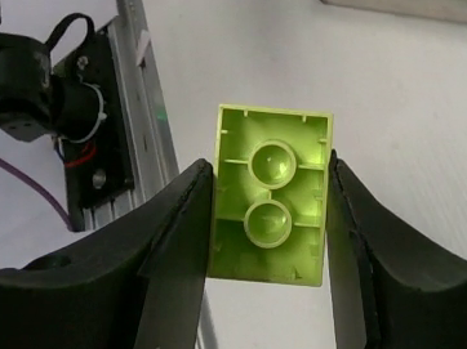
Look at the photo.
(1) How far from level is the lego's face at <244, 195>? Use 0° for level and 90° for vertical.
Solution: 33 degrees.
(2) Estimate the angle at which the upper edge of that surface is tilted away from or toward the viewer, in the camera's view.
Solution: Away from the viewer by 1 degree.
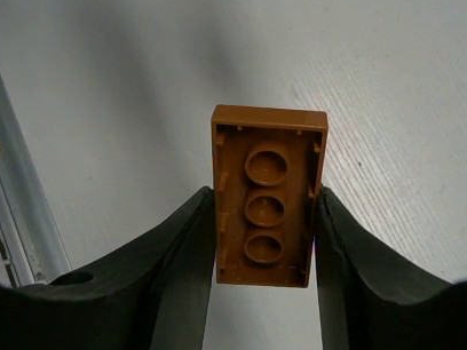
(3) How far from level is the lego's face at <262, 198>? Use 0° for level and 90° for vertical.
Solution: 38 degrees.
